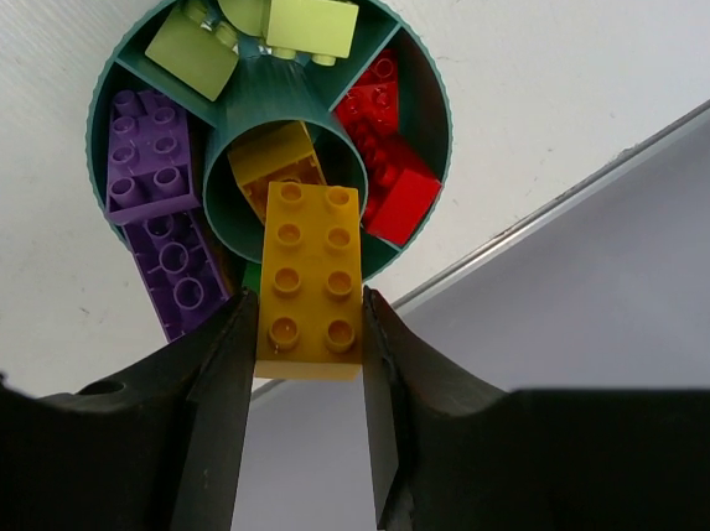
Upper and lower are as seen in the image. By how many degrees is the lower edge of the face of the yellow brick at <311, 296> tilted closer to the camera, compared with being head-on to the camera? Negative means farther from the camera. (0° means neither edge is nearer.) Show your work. Normal (right, down, forward): x=0.20, y=-0.43, z=-0.88
Result: 22
